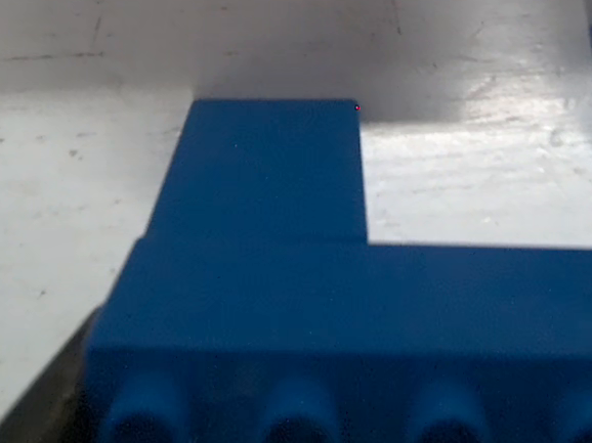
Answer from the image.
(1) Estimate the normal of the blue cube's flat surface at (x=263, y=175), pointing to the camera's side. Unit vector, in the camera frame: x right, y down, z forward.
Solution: x=0.01, y=-0.82, z=-0.58
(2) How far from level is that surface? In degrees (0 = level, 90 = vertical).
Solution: 89°
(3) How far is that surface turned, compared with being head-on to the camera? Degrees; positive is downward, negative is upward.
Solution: -58
